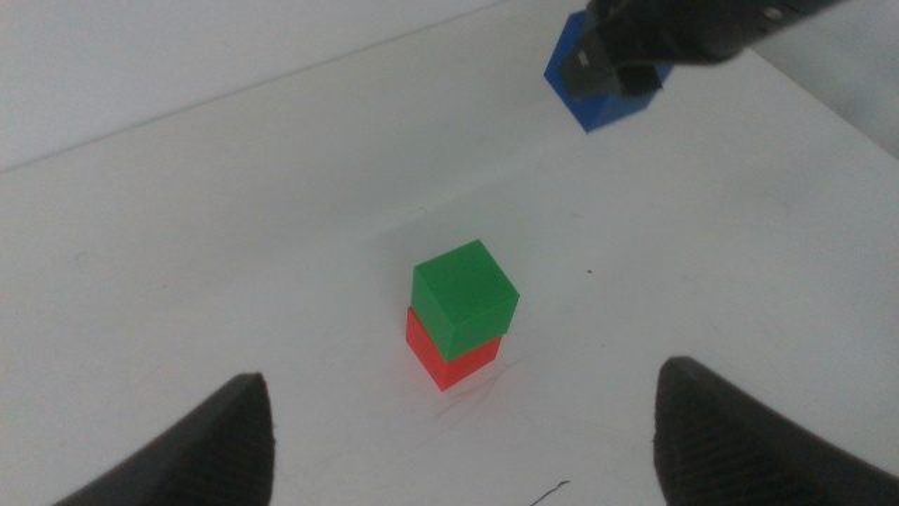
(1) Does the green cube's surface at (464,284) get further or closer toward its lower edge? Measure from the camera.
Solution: closer
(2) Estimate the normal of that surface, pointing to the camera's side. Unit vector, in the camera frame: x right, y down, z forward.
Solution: [0.08, -0.51, -0.86]
